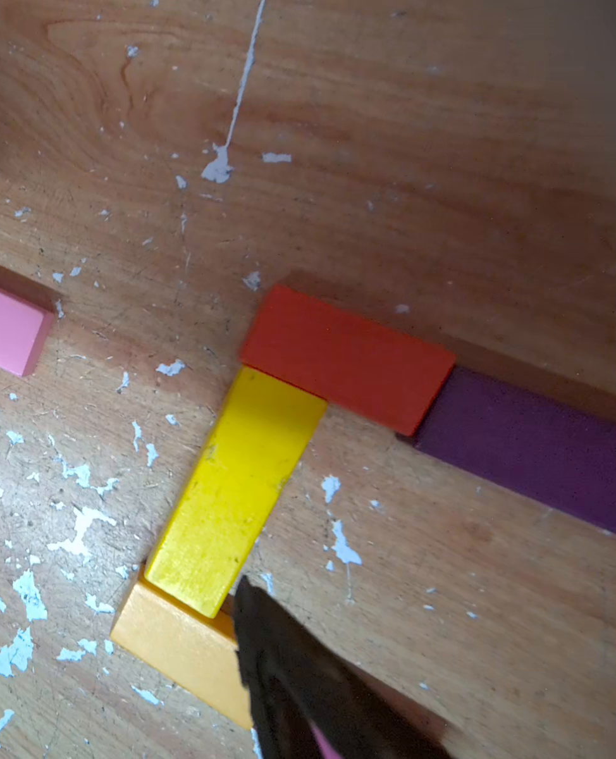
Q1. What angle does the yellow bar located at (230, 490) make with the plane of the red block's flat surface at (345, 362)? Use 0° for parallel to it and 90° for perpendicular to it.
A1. 0 deg

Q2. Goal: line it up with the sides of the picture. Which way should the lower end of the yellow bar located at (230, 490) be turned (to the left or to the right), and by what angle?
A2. turn it 24 deg to the right

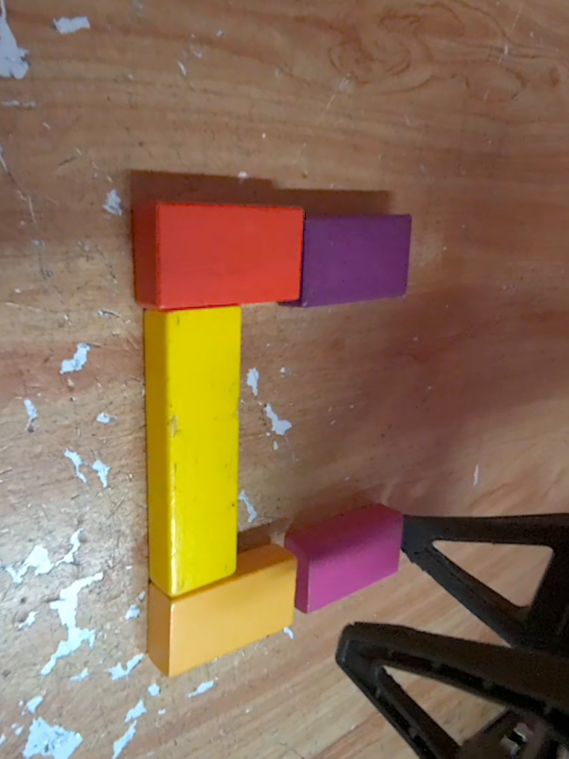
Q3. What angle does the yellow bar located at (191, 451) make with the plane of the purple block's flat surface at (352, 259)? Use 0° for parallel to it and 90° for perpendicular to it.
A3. 1 deg

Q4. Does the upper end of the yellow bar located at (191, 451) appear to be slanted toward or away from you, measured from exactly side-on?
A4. toward me

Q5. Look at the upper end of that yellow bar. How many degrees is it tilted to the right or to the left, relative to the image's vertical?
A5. 1 deg to the right

